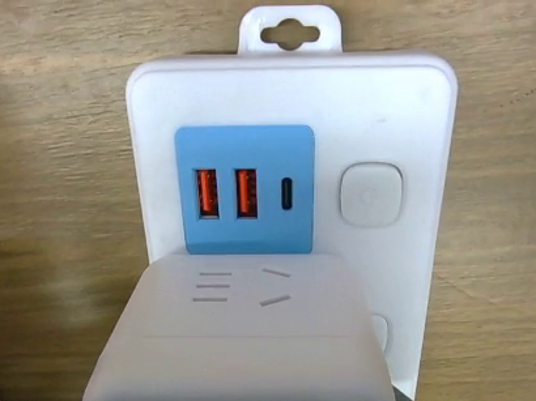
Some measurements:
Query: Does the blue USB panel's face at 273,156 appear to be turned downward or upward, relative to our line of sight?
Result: down
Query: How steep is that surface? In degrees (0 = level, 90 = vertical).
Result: 3°
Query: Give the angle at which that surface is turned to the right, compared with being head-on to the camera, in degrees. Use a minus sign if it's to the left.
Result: -2
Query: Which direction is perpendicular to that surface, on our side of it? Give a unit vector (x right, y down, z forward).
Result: x=-0.04, y=0.26, z=-0.96
